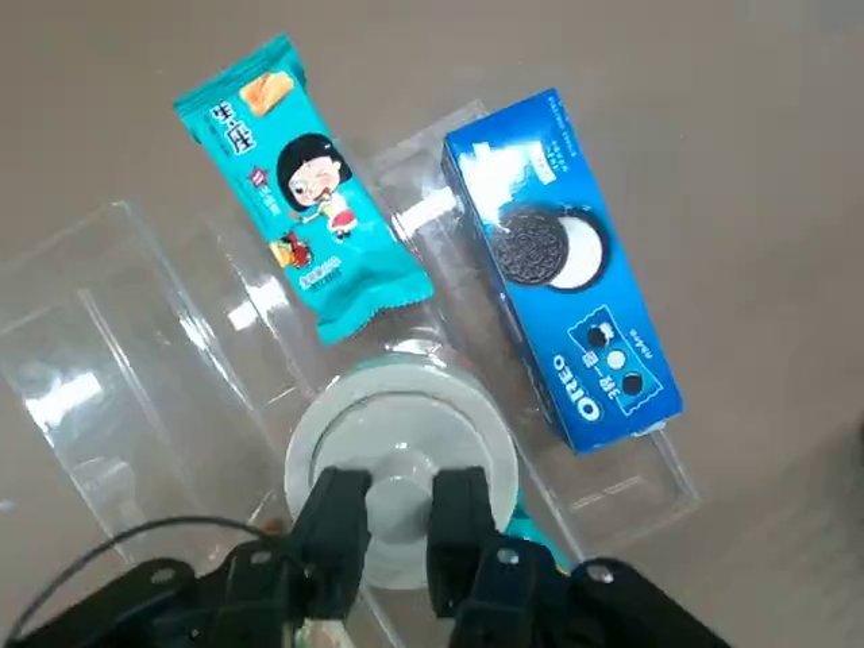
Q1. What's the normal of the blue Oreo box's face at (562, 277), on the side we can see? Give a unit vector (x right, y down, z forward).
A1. [-0.01, 0.06, -1.00]

